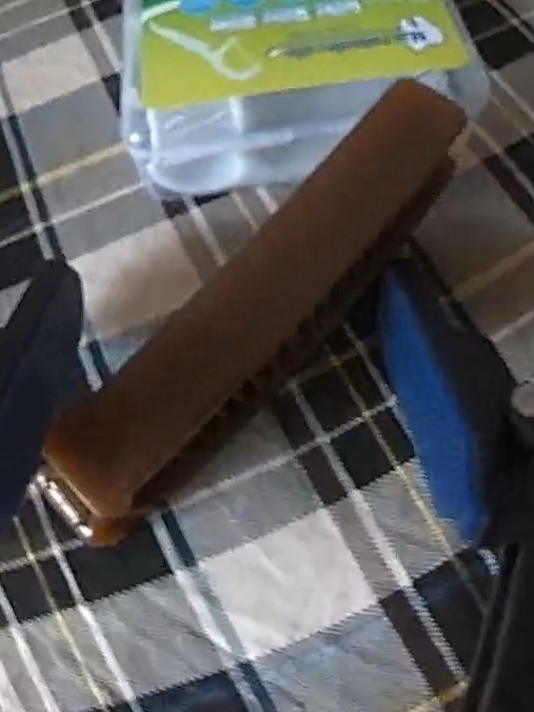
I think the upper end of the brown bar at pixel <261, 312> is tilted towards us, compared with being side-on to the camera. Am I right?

no

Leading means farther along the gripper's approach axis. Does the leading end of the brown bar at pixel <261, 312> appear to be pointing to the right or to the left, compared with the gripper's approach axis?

to the right

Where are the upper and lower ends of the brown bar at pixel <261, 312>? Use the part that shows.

<448, 97> and <60, 511>

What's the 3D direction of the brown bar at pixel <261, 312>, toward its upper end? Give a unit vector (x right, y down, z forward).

(0.66, -0.73, 0.15)

